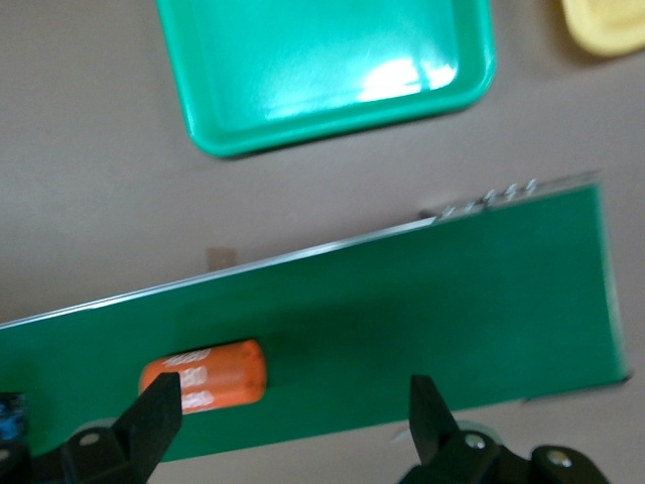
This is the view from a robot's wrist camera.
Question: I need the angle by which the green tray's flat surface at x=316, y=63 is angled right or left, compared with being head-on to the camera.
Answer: 7° left

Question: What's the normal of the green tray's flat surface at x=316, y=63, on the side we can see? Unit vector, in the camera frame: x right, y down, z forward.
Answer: [-0.10, 0.17, -0.98]

